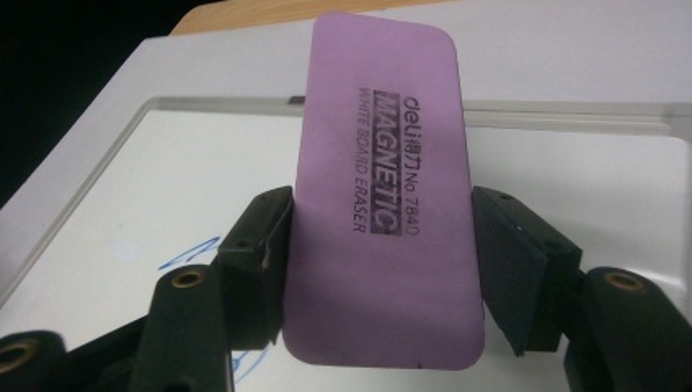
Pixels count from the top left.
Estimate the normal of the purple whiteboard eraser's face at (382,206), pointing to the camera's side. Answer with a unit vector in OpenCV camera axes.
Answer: x=0.06, y=-0.31, z=-0.95
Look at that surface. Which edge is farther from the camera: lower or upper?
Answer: upper
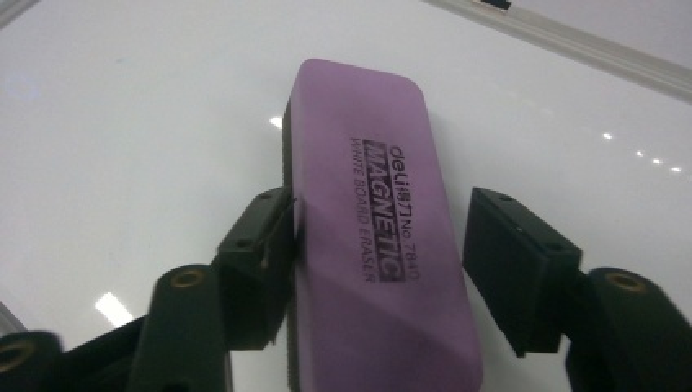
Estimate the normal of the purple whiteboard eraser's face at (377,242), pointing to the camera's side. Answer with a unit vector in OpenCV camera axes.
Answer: x=0.17, y=-0.47, z=-0.86
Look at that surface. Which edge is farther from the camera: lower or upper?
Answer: upper
